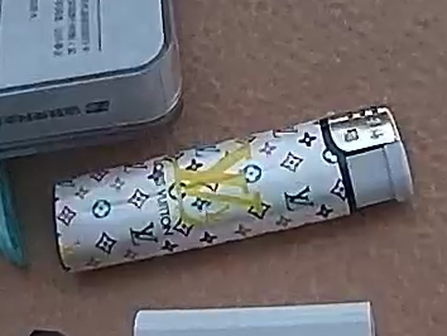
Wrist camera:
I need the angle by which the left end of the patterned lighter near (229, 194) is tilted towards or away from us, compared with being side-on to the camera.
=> 8° away
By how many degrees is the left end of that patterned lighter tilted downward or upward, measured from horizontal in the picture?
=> 14° down
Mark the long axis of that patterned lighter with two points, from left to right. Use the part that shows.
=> (54, 237) and (404, 149)
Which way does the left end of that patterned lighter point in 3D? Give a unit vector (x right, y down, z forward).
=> (-0.96, 0.24, 0.13)
